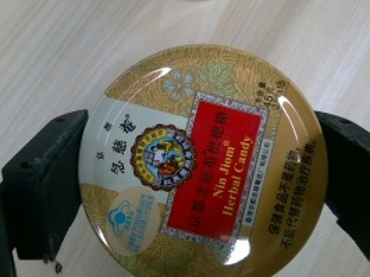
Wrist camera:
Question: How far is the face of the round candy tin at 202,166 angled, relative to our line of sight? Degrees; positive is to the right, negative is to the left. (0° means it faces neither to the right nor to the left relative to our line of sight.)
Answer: 5

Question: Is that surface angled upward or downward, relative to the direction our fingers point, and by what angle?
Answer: 20 degrees upward

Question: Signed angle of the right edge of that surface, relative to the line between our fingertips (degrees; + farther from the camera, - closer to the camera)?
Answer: -1

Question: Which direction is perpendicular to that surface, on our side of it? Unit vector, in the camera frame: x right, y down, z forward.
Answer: (0.03, 0.05, -1.00)

